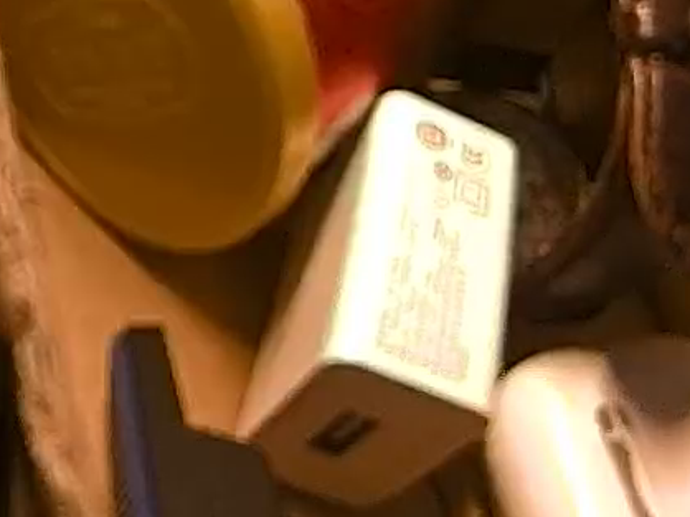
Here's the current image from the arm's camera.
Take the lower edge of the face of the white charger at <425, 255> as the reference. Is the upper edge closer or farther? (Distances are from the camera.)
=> farther
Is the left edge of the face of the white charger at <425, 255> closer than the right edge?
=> yes
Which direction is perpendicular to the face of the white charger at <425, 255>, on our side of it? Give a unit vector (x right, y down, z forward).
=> x=0.40, y=-0.47, z=-0.79
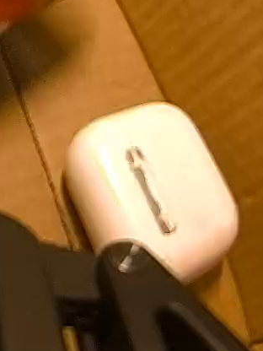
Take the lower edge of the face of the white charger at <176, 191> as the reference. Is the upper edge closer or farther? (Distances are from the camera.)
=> farther
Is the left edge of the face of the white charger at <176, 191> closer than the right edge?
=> yes
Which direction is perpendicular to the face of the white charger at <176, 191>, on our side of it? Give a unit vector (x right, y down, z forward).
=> x=0.54, y=-0.40, z=-0.74
